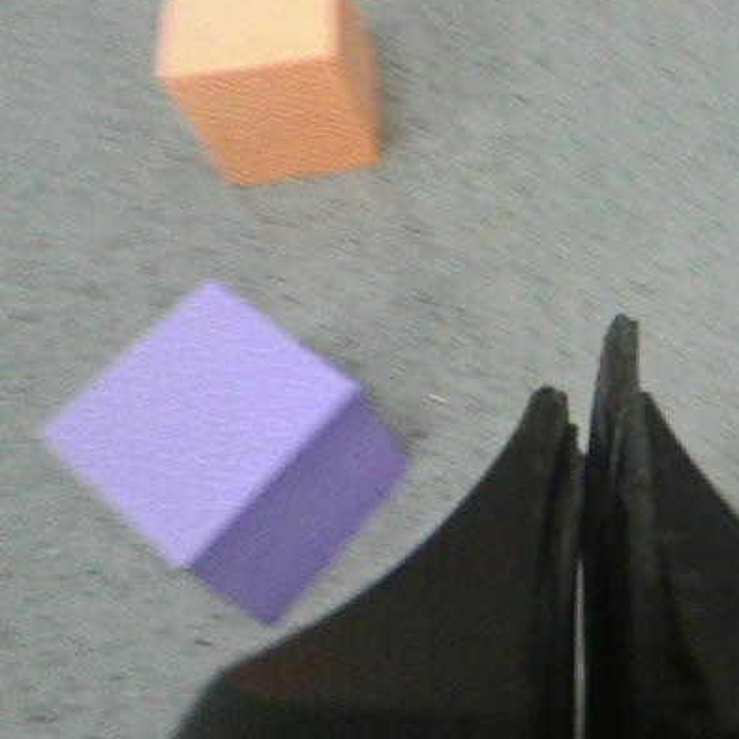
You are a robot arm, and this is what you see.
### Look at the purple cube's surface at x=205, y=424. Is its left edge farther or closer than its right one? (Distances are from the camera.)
Farther

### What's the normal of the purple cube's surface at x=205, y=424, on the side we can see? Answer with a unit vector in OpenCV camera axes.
(-0.26, -0.45, -0.85)

